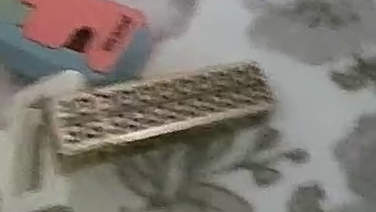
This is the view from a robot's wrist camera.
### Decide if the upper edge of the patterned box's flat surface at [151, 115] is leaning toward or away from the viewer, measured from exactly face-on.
Away from the viewer

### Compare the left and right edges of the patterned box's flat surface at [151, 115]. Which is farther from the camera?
The right edge

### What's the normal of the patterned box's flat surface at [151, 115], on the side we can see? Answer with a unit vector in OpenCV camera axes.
[0.28, -0.48, -0.83]

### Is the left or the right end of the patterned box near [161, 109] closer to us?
The left end

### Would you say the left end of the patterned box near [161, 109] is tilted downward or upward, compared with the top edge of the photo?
Downward

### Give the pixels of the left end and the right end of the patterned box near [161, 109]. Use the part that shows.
[52, 137] and [272, 83]

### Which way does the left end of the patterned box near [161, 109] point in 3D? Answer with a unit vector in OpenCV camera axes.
[-0.89, 0.20, -0.42]

